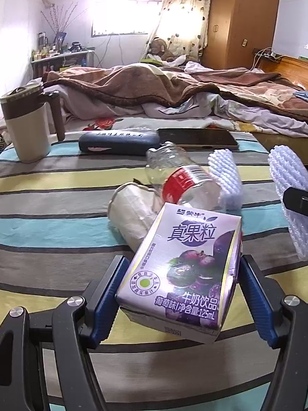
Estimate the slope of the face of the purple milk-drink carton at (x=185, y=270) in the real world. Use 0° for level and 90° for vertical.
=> 6 degrees
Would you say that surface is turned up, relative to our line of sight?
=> Yes
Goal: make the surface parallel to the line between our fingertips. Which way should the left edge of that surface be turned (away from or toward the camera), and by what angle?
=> Turn it toward the camera by 1 degree
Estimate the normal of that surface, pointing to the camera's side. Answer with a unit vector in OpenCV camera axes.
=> x=-0.10, y=-0.73, z=-0.68
